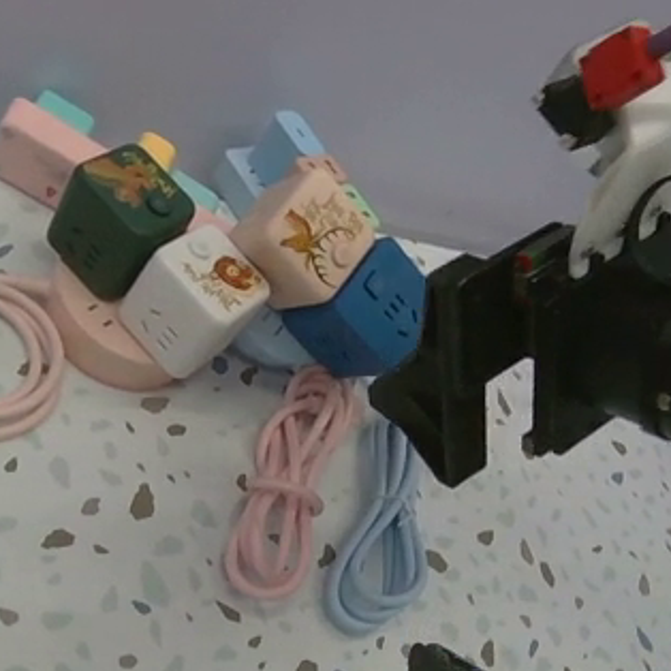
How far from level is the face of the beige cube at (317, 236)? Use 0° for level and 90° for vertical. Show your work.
Normal (right, down, forward): x=0.53, y=-0.05, z=-0.85
Up: x=0.57, y=-0.57, z=-0.59
Result: 34°
